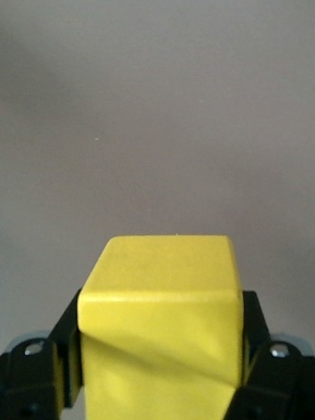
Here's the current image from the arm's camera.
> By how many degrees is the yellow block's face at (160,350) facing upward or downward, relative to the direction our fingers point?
Down by 2 degrees
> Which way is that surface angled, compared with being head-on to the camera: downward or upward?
Down
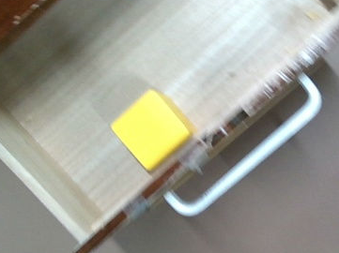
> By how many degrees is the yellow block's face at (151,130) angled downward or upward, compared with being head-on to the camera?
Up by 5 degrees
